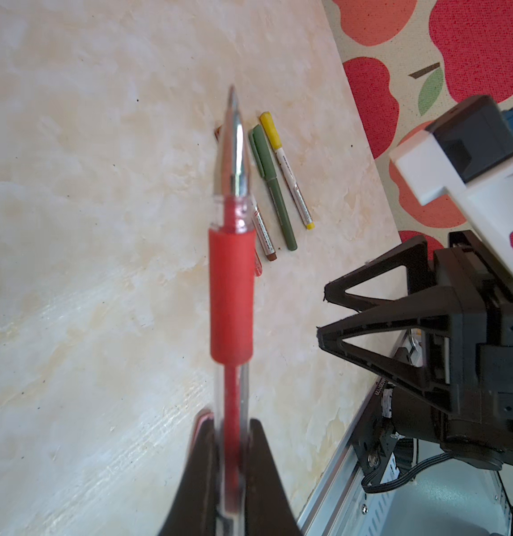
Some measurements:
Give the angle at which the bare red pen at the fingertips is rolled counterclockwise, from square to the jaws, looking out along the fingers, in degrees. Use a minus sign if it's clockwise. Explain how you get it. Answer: Ends: upper column 234, row 87; lower column 229, row 534
Axis, lower to upper (right, down, forward): (0.03, -0.96, -0.26)
Fingers: (-0.09, -0.46, 0.88)
Result: 0
